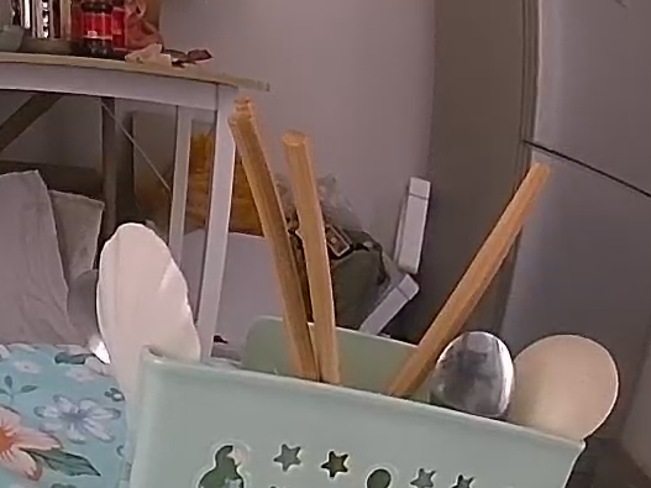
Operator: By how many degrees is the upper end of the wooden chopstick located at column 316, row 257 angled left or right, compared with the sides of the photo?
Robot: left by 8 degrees
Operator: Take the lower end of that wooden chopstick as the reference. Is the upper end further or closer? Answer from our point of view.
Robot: closer
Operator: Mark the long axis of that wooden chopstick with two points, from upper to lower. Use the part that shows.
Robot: column 293, row 132 and column 328, row 383
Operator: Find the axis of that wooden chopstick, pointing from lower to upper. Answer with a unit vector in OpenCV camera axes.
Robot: (-0.07, -0.80, -0.59)
